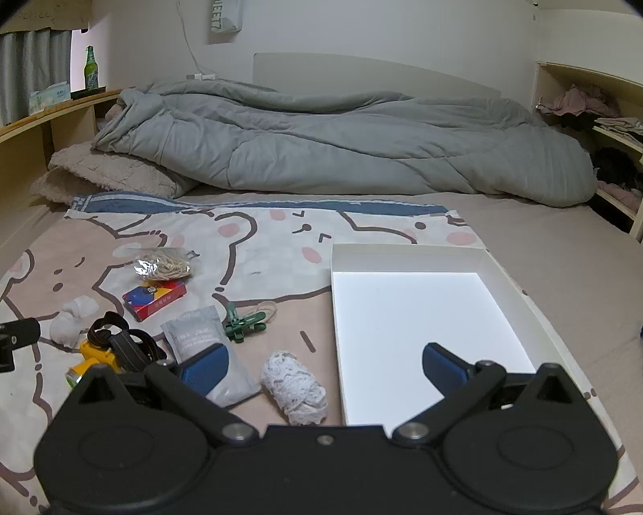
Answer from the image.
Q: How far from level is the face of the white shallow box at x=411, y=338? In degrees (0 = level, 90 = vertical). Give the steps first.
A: Normal (right, down, forward): (0.03, -0.83, -0.55)
Up: (0.05, -0.82, -0.57)
Result: 2°
